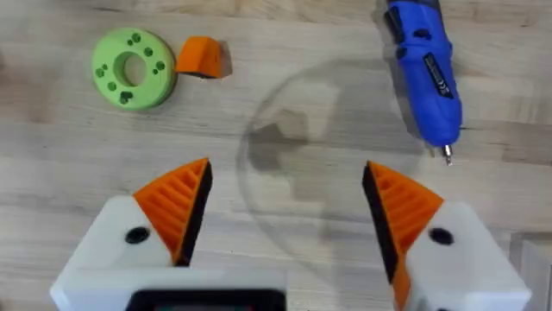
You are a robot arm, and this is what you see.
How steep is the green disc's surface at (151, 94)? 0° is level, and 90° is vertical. 1 deg
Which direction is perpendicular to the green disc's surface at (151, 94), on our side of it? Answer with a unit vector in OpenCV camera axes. x=-0.06, y=0.18, z=-0.98
